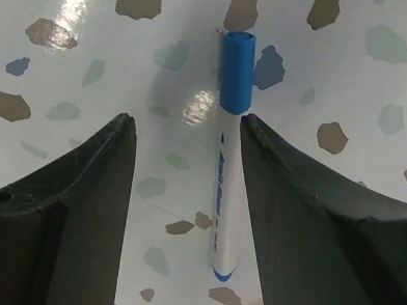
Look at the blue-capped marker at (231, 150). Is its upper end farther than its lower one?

no

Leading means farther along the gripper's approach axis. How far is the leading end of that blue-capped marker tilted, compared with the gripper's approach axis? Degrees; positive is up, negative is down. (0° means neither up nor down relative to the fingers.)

65

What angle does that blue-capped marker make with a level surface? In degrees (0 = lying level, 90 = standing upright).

3°

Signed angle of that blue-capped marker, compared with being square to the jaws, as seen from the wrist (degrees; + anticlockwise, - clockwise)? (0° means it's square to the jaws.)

0

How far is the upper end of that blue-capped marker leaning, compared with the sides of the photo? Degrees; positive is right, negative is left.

3

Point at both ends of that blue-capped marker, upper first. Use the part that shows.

(238, 32) and (224, 281)

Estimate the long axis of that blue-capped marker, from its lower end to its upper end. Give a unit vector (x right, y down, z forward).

x=0.02, y=-0.80, z=-0.60

